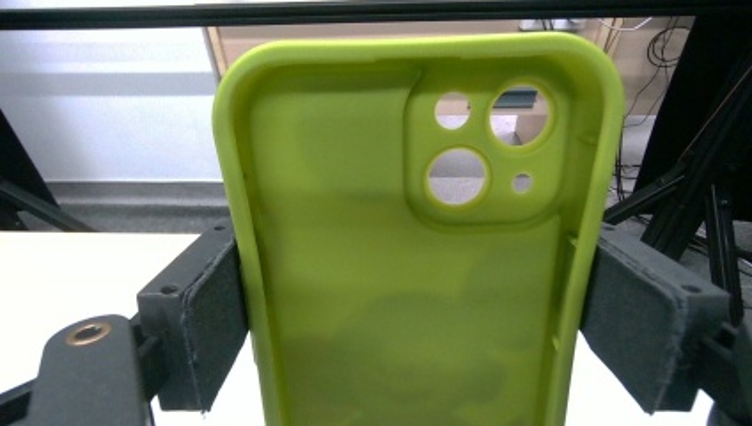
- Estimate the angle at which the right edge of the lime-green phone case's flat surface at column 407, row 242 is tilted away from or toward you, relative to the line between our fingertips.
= 1 deg away
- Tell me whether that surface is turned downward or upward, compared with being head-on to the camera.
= Down
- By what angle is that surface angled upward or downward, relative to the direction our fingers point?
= 1 deg down
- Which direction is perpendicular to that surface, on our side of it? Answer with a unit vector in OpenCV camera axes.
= (0.02, 0.33, -0.94)
